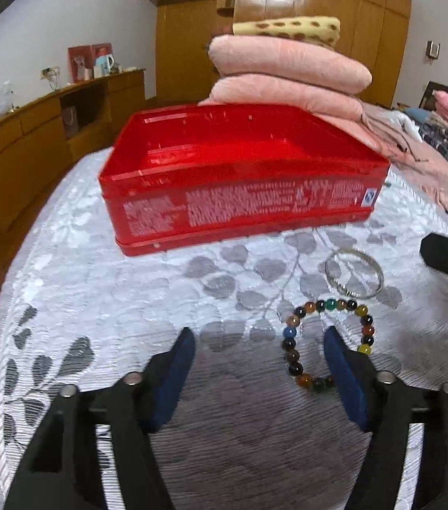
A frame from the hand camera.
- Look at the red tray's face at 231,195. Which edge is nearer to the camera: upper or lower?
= the upper edge
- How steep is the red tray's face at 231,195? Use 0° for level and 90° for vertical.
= 90 deg
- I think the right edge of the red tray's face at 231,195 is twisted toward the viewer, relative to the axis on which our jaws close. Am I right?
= no
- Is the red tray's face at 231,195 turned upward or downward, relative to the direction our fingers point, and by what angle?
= downward by 34 deg
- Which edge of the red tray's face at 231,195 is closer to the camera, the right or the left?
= the left edge
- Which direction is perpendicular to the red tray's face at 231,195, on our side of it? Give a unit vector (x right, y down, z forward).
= x=0.23, y=0.69, z=-0.69
